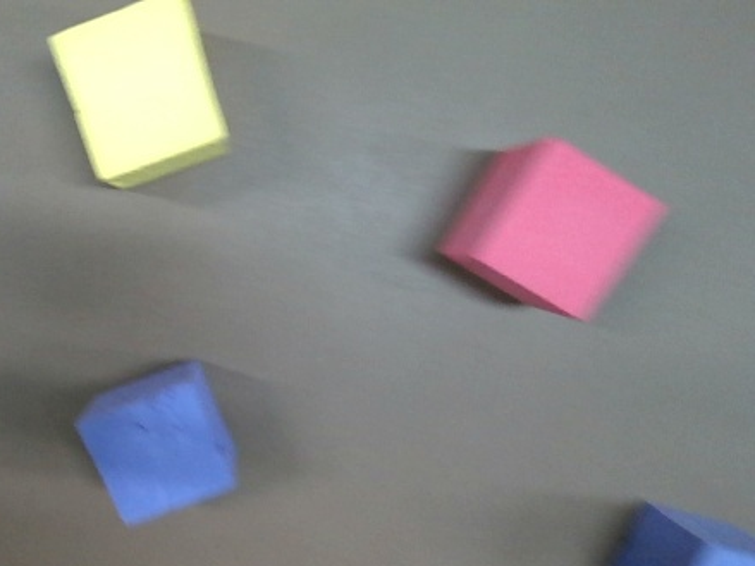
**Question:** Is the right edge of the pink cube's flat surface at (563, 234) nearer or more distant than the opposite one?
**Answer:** More distant

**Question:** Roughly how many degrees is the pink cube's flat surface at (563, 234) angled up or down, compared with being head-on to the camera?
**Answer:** 2 degrees down

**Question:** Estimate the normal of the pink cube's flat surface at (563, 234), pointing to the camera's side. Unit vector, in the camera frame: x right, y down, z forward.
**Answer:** x=0.17, y=0.08, z=-0.98

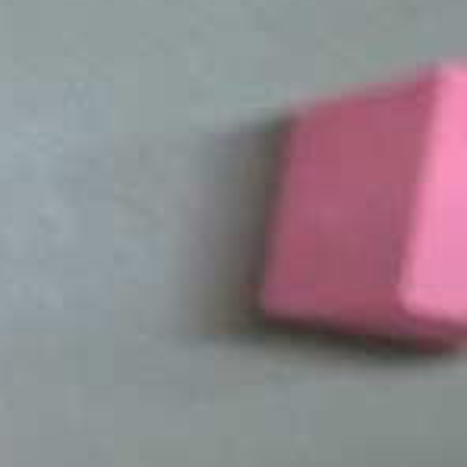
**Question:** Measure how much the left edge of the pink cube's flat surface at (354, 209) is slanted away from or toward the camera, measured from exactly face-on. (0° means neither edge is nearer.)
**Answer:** 58 degrees away

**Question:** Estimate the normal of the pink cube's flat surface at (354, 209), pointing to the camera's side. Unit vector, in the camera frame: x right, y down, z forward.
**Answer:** x=-0.86, y=-0.18, z=-0.47

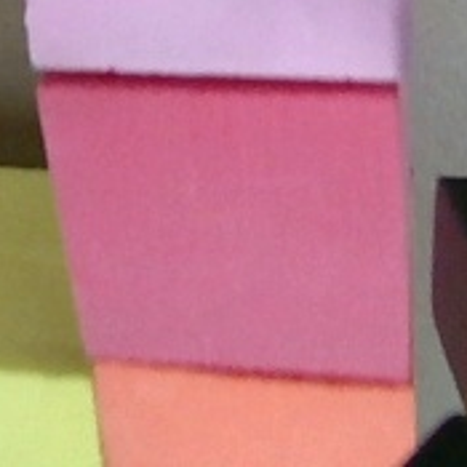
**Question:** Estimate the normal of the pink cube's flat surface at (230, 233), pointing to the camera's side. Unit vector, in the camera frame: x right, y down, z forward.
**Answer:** x=-0.15, y=0.67, z=-0.73

